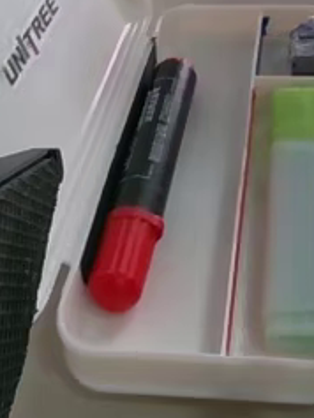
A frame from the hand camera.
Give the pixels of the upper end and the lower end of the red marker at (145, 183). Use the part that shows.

(178, 59) and (111, 311)

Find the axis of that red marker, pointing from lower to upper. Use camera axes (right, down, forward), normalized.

x=0.17, y=-0.73, z=0.66

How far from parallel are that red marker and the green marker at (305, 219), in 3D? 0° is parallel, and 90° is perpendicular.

2 deg

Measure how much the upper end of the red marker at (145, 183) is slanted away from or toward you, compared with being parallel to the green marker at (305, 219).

0 deg

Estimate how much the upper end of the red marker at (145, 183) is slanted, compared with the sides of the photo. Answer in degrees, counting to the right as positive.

15

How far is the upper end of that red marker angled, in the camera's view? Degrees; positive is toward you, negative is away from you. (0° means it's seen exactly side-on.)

-45

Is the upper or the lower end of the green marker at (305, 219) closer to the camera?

lower

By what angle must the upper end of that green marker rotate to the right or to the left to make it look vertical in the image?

turn it right by 1 deg

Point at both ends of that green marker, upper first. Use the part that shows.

(304, 87) and (306, 356)

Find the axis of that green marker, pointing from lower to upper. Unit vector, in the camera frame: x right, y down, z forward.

x=0.14, y=-0.74, z=0.66

